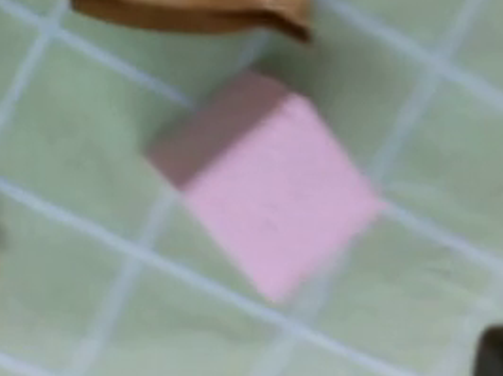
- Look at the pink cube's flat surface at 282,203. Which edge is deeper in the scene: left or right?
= Right
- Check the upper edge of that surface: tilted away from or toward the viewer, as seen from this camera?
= Toward
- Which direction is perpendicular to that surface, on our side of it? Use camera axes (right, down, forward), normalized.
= [0.34, 0.23, -0.91]
